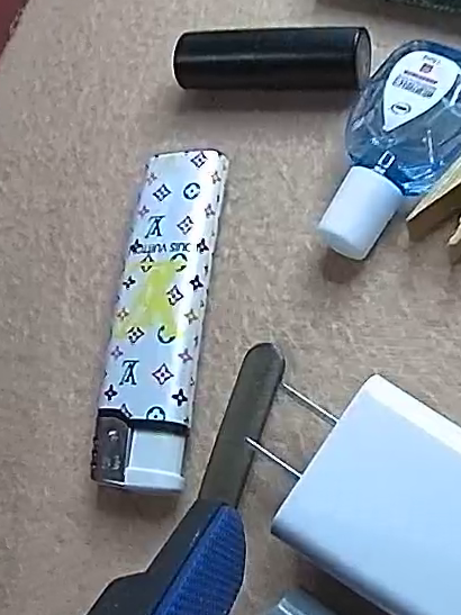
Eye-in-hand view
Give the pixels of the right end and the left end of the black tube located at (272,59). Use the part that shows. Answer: (372,60) and (172,63)
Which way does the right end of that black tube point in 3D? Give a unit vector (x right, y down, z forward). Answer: x=0.91, y=0.08, z=-0.40
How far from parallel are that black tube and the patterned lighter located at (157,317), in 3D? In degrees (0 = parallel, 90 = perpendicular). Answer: 85°
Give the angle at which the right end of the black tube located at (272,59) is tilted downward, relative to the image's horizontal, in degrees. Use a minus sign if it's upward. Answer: -1
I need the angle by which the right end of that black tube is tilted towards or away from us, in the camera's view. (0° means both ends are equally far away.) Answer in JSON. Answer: {"direction": "towards", "degrees": 22}
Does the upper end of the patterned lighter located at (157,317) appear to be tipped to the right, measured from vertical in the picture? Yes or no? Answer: yes
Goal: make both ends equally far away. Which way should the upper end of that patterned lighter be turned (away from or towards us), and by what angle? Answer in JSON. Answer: {"turn": "towards", "degrees": 18}
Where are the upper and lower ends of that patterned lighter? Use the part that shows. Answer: (194,144) and (133,493)
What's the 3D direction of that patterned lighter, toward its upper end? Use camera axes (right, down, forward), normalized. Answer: x=0.14, y=-0.94, z=0.32
